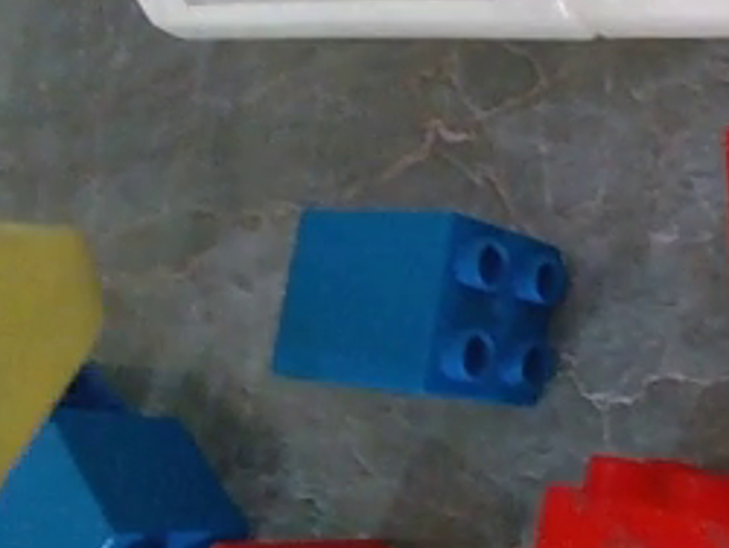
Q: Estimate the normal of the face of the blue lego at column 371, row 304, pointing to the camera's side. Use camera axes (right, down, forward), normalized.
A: x=-0.71, y=-0.20, z=-0.67
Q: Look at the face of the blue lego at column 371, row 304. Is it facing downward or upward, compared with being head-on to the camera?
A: up
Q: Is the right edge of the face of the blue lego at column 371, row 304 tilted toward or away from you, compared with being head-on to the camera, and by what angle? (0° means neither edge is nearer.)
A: toward by 46°
